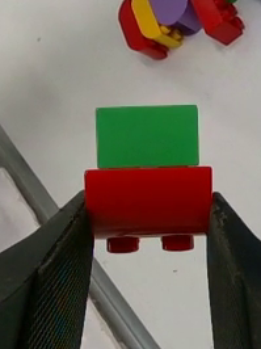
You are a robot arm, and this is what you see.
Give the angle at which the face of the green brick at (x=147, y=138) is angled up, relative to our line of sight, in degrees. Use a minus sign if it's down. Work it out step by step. Normal (right, down, forward): [0.00, -0.07, -1.00]
Result: 8
